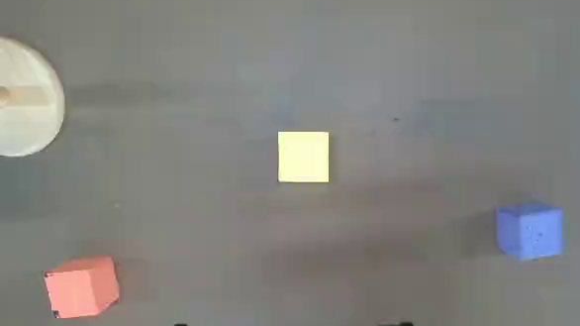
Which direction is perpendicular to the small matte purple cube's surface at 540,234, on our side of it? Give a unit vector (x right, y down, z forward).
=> x=-0.06, y=0.04, z=-1.00
